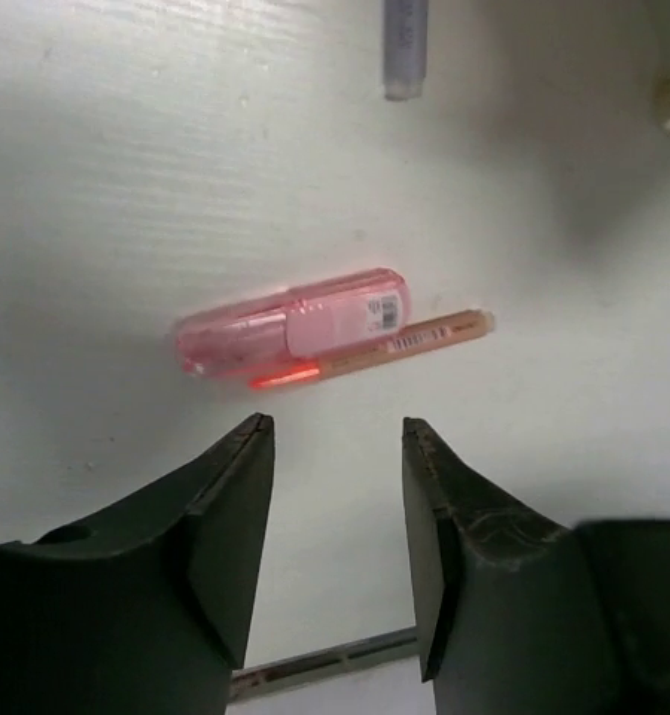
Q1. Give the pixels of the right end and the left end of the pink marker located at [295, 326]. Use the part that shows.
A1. [409, 298] and [178, 354]

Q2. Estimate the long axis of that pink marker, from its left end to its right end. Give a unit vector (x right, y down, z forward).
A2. x=0.94, y=-0.24, z=0.25

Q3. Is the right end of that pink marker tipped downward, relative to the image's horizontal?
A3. no

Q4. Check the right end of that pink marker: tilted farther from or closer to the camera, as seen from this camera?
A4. farther

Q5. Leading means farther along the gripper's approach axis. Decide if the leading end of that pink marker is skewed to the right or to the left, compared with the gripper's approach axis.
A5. right

